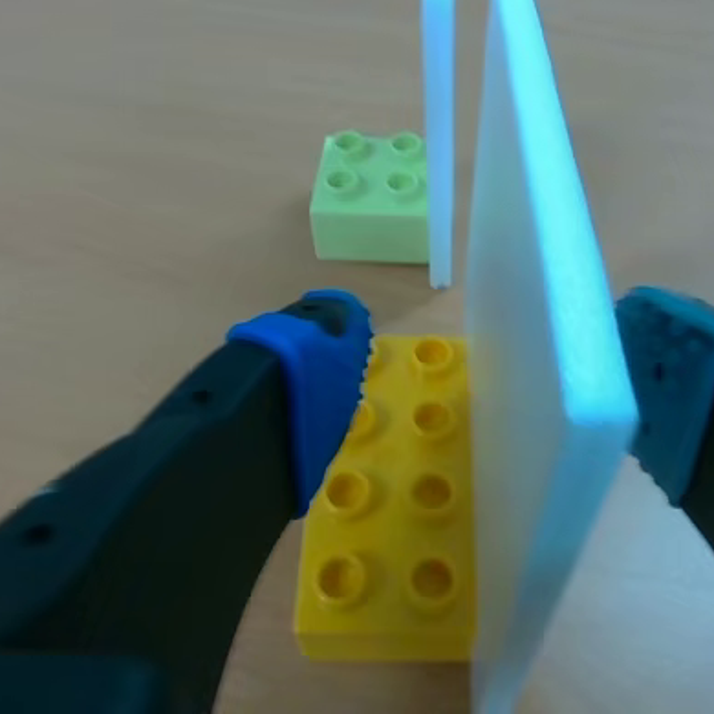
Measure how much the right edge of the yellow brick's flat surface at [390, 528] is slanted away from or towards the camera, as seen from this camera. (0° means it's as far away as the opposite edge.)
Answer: 3 degrees towards.
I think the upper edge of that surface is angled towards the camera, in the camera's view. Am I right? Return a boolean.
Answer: False
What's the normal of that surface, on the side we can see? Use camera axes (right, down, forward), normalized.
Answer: [-0.09, -0.58, -0.81]
